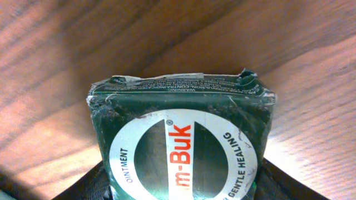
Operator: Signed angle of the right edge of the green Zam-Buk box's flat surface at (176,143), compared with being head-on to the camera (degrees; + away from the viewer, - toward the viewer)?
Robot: -4
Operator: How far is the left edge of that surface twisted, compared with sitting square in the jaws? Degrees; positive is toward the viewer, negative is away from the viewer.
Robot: -3
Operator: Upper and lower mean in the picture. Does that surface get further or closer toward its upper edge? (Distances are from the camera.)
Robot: Closer
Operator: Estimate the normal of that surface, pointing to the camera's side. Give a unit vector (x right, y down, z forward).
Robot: (-0.05, 0.38, -0.92)
